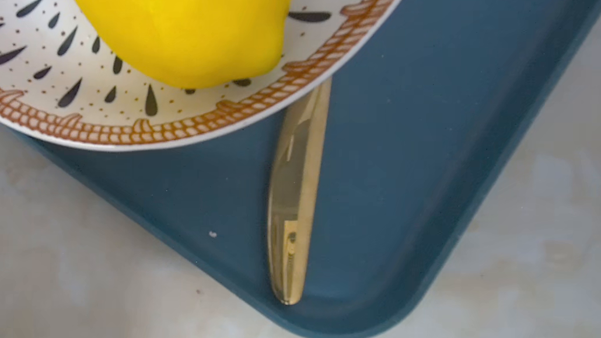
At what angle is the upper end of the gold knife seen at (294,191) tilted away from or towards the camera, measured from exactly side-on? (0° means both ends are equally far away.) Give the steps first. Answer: Ends: upper (310,78); lower (278,303)
Axis, lower to upper (right, down, forward): (0.14, -0.98, 0.14)
Result: 6° away.
